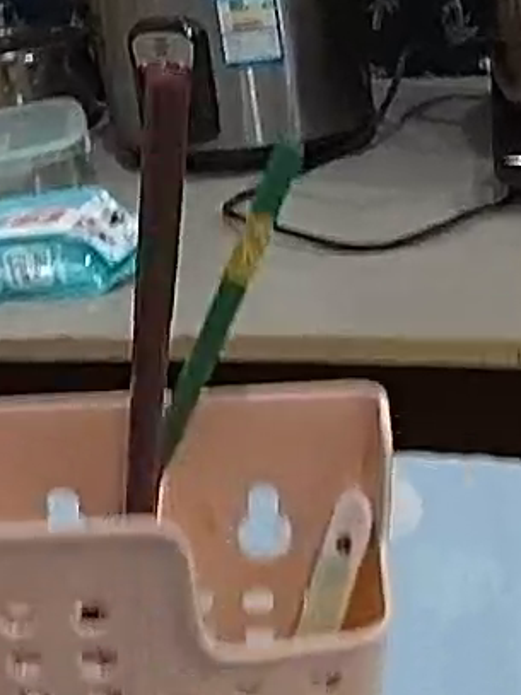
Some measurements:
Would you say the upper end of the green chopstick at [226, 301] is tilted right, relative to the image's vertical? Yes
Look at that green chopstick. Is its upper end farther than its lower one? No
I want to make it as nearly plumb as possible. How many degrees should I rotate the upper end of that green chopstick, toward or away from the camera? Turn it 6° toward the camera
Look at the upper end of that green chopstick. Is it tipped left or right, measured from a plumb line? Right
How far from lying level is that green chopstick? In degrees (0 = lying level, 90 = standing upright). 62°
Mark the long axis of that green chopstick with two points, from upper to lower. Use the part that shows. [293, 138] and [158, 464]
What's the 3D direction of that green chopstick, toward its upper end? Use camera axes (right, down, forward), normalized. x=0.39, y=-0.87, z=-0.30
